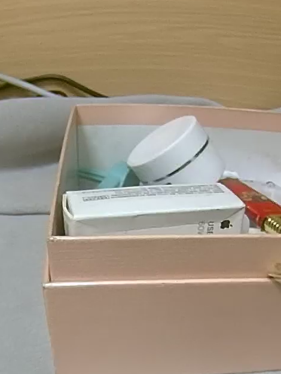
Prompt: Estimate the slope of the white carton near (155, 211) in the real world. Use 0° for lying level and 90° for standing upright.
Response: 1 degree

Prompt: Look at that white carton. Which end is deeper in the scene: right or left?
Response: the right end

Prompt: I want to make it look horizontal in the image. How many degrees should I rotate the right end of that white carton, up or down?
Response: turn it 3 degrees down

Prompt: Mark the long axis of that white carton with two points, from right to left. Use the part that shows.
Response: (248, 208) and (62, 216)

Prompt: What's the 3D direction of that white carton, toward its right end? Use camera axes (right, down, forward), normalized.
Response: x=0.99, y=-0.04, z=0.12

